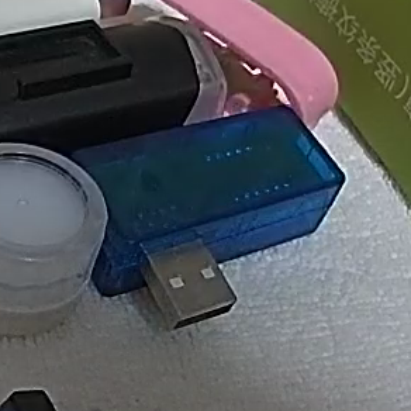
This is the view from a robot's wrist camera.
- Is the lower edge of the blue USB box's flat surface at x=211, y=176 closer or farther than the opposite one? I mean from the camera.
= closer
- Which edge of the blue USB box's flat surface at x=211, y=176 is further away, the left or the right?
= the right edge
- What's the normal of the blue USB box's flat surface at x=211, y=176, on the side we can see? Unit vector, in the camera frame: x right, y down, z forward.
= (0.36, -0.60, -0.72)
